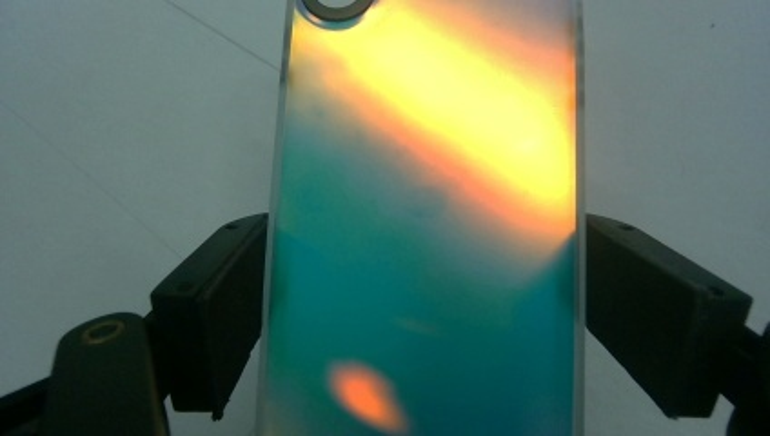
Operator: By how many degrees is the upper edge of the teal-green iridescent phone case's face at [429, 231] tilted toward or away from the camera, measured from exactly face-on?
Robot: 3 degrees away
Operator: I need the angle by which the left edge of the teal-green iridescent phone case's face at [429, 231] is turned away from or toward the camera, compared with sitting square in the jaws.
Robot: 2 degrees away
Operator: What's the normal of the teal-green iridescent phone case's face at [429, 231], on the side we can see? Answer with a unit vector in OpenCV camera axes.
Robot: [-0.02, -0.09, -1.00]
